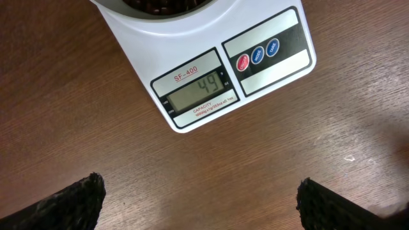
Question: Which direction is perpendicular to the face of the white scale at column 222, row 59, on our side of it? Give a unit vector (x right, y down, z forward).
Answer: (0.03, 0.37, -0.93)

